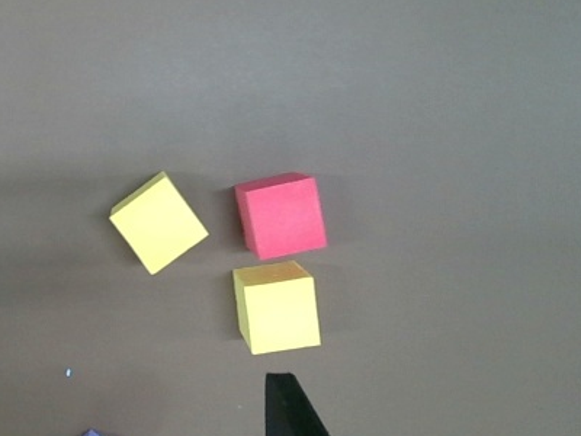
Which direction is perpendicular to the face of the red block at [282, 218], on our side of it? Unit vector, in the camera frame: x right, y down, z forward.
[0.24, 0.16, -0.96]

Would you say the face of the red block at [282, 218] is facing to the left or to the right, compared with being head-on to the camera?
right

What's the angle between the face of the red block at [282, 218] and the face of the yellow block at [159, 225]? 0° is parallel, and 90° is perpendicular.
1 degree

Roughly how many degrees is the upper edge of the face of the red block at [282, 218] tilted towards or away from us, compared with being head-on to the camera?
towards by 10 degrees

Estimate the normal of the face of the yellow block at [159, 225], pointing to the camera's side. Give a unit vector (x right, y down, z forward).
[0.26, 0.16, -0.95]

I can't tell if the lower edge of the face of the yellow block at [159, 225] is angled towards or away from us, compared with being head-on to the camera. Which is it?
away

